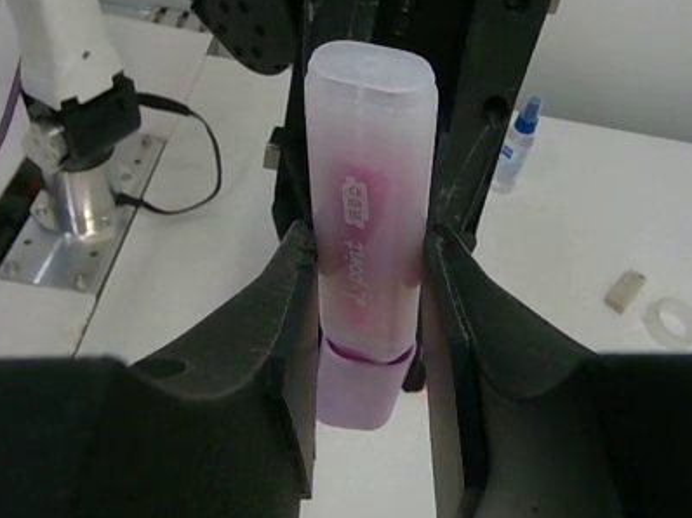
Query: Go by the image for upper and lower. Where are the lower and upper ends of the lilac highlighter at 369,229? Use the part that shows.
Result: 362,428 and 377,42
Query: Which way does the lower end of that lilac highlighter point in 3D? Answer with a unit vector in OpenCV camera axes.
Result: (-0.01, 0.71, 0.70)
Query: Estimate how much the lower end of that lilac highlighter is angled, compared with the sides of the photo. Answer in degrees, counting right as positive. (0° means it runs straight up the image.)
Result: -2
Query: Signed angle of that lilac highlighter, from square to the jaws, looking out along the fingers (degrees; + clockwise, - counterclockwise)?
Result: 3
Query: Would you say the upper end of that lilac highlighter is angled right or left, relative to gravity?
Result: Left
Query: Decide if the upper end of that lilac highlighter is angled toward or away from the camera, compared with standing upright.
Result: Away
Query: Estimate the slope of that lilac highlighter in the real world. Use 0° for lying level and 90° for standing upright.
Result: 77°
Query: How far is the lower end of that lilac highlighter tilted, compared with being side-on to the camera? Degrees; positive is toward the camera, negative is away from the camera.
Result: -46
